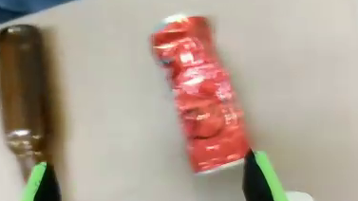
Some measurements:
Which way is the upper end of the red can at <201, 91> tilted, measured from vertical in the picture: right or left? Left
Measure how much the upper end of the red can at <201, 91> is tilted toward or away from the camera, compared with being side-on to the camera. 7 degrees away
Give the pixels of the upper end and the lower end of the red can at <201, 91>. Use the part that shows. <171, 16> and <229, 167>
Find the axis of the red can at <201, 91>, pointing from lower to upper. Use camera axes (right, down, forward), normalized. x=-0.35, y=-0.93, z=0.12
